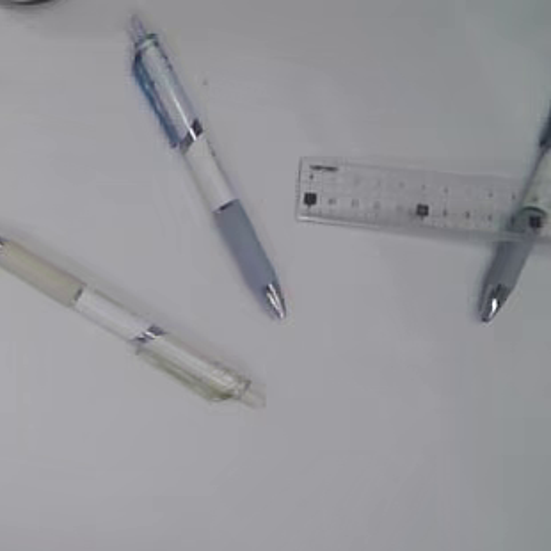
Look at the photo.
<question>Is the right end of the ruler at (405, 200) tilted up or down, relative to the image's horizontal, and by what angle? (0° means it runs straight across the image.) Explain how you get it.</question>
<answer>Ends: right (524, 213); left (295, 188)
Result: Down by 6°</answer>
